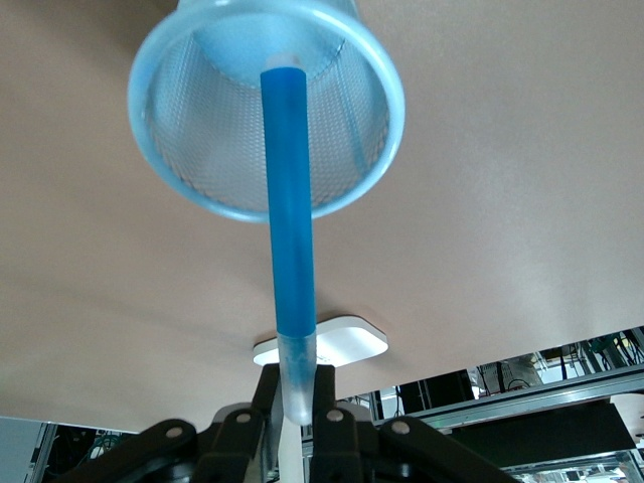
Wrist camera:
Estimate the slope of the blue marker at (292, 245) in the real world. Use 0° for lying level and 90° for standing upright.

37°.

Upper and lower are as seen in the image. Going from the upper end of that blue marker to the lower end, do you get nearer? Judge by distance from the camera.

Nope.

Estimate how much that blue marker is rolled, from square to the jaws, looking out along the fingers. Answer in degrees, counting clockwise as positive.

-2

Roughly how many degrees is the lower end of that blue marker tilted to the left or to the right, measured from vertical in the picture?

To the right by 4°.

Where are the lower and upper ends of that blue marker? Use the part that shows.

(304, 425) and (280, 65)

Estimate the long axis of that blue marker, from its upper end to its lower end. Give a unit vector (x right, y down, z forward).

(0.04, 0.96, 0.28)

